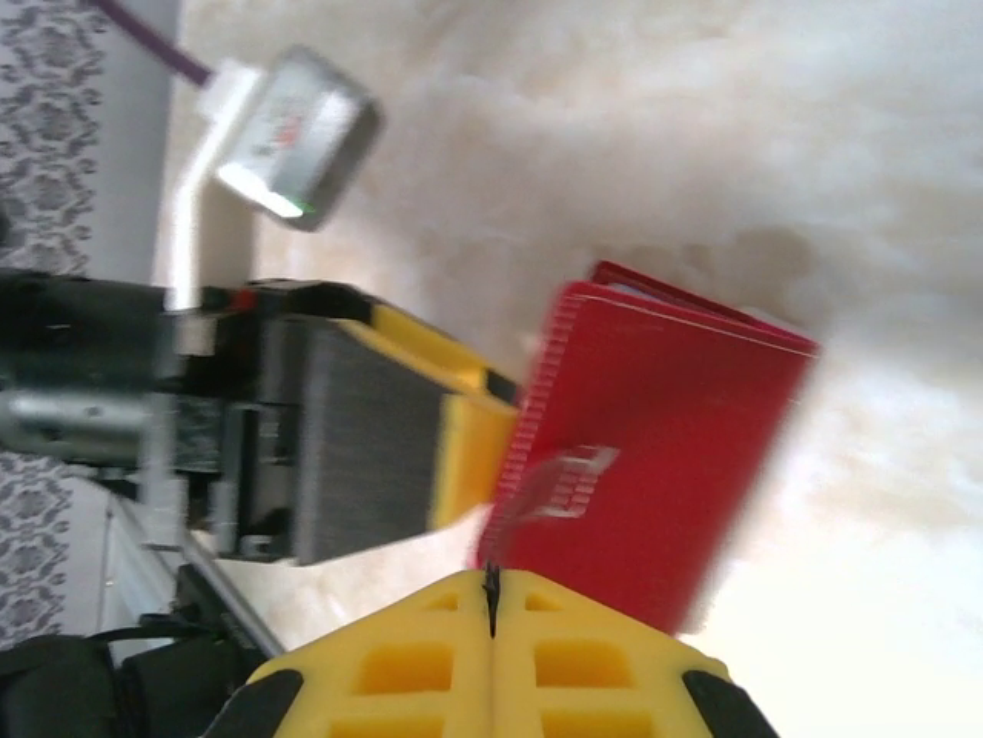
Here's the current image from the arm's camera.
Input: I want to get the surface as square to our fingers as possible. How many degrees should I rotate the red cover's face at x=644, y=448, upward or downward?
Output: Turn it down by 6°.
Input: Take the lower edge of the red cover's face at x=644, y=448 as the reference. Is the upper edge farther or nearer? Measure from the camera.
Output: Nearer.
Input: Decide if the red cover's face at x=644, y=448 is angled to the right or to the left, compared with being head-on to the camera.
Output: Right.
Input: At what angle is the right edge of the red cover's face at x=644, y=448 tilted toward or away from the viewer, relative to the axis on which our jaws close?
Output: Away by 13°.
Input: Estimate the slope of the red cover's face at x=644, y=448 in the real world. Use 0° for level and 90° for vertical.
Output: 59°.
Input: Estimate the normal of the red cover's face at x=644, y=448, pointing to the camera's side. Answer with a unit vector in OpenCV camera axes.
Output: x=0.22, y=0.31, z=-0.92
